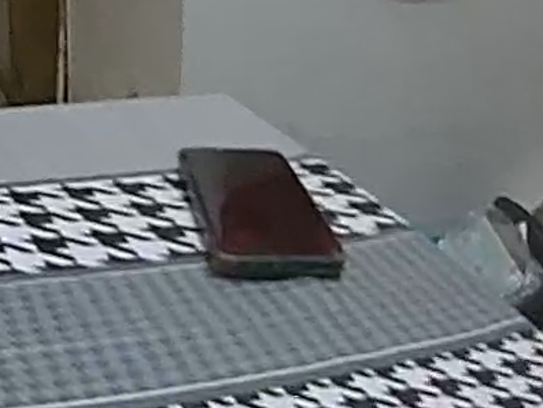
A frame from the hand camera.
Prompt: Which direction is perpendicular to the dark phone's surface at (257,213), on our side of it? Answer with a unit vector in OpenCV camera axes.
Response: (0.12, -0.91, -0.39)

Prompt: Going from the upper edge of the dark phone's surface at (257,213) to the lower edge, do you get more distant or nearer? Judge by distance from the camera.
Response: nearer

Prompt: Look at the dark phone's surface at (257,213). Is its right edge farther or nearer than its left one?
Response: farther

